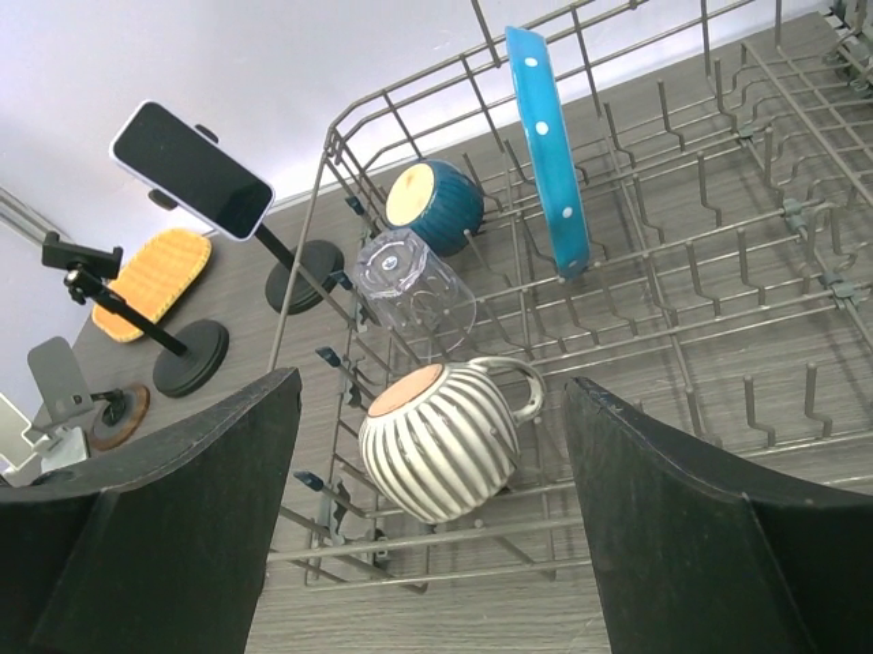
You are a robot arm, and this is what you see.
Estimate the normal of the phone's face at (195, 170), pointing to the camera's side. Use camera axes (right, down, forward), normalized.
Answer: x=0.63, y=0.02, z=-0.78
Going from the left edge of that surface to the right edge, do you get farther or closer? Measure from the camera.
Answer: Farther
